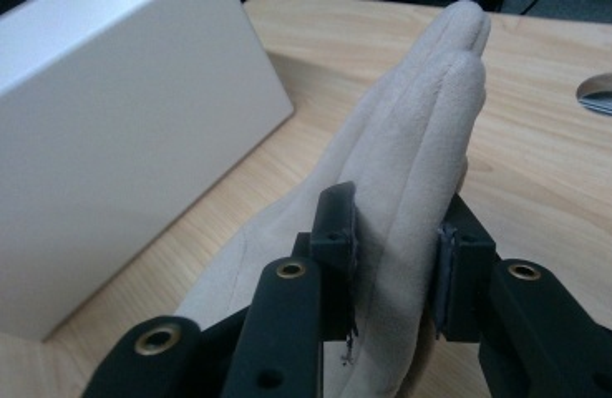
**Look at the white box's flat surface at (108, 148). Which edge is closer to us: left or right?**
The left edge.

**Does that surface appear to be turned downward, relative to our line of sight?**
Yes.

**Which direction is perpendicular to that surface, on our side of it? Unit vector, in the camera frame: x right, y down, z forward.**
(0.65, 0.40, -0.65)

